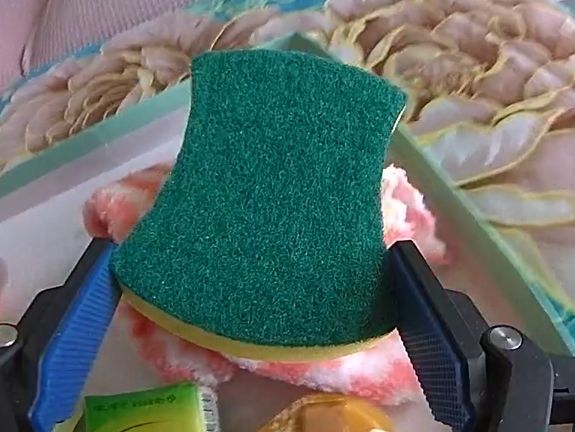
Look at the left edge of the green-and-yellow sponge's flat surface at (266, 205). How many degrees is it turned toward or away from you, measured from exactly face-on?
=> Toward me by 4 degrees.
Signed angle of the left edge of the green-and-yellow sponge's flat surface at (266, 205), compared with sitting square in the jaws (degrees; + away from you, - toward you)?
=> -1
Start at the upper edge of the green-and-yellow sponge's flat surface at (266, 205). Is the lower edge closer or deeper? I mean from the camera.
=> Closer.
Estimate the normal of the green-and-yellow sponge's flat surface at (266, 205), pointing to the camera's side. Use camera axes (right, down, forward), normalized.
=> (0.10, -0.43, -0.90)
